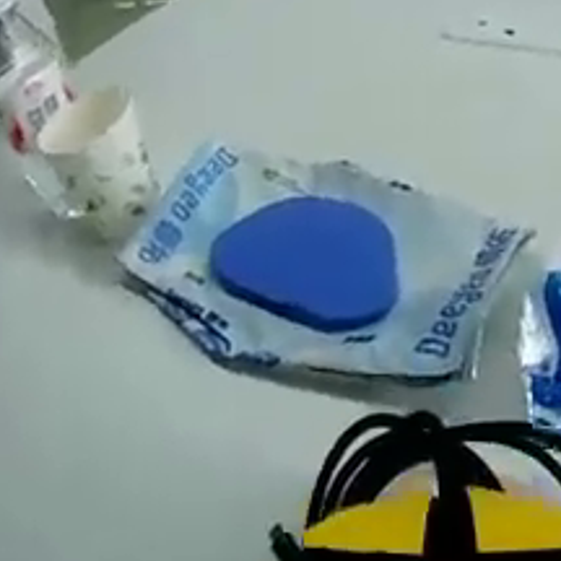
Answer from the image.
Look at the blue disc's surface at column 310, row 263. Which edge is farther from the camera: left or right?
left

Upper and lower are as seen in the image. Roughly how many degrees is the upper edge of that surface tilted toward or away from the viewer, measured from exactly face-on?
away by 41°

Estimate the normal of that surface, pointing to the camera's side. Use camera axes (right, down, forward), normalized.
[-0.30, -0.61, -0.73]

